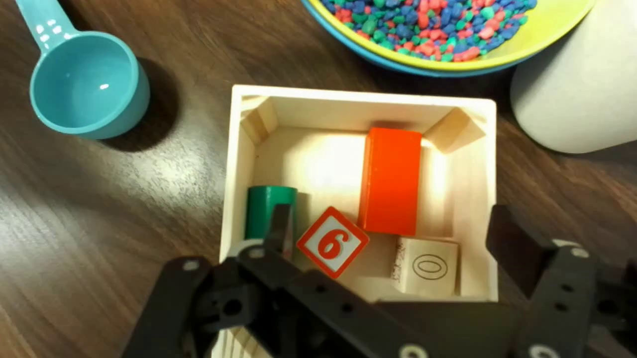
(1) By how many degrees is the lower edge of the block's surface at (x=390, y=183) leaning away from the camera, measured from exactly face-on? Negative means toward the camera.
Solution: -5
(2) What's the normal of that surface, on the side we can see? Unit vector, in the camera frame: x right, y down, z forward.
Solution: (0.04, -0.10, -0.99)
